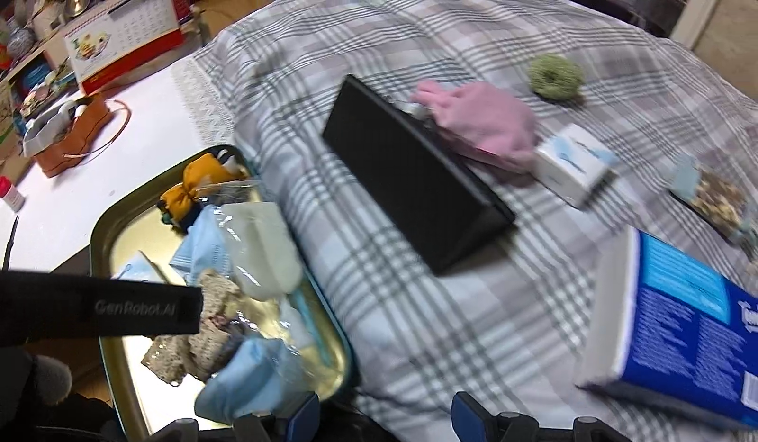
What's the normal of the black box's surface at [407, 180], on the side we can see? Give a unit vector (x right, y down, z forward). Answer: (-0.75, 0.12, -0.65)
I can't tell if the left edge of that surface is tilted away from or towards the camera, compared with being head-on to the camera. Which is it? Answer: away from the camera
